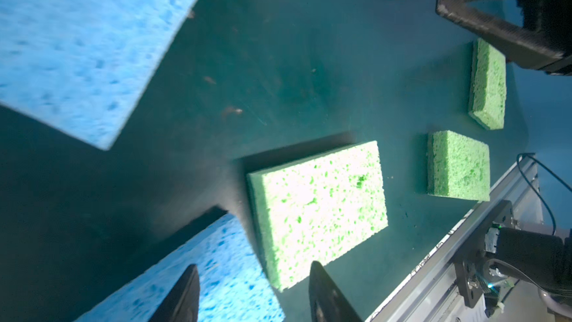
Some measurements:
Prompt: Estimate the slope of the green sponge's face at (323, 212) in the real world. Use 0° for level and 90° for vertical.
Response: 1 deg

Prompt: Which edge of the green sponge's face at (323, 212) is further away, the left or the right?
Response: Right

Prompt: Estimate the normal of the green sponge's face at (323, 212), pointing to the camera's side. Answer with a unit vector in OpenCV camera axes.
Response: x=0.60, y=0.00, z=-0.80

